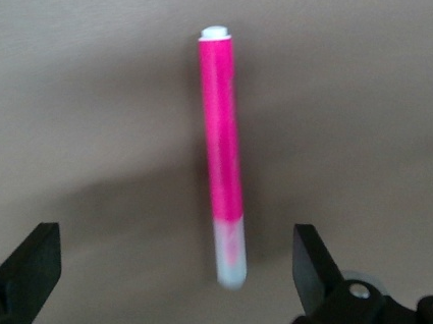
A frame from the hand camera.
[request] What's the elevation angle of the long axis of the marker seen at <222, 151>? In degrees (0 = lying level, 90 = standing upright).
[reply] 1 degree
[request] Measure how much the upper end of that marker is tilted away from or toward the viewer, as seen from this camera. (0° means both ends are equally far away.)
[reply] toward by 23 degrees
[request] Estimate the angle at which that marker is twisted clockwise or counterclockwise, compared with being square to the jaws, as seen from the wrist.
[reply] CCW by 3 degrees
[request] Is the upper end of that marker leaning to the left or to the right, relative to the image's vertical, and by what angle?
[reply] left by 4 degrees
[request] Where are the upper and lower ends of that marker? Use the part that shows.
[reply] <213, 26> and <232, 288>
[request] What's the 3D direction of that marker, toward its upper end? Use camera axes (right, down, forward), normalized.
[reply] (-0.07, -0.92, -0.38)
